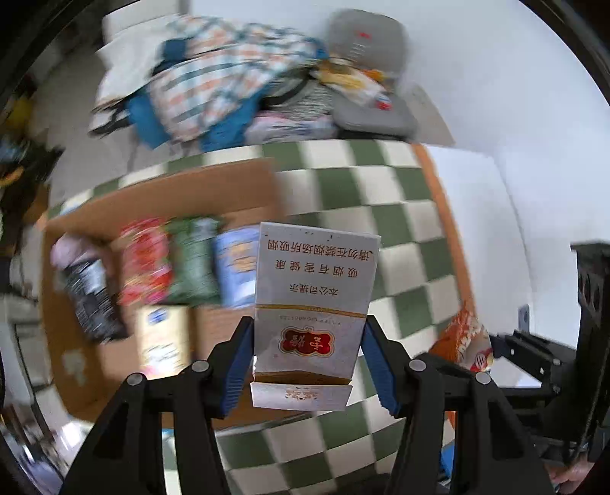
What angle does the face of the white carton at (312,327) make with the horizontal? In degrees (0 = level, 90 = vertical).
17°

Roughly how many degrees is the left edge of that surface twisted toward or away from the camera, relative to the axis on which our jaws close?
0°

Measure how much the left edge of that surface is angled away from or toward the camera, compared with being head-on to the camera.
3° toward

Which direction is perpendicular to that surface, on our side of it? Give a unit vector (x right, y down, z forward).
(0.01, 0.01, -1.00)

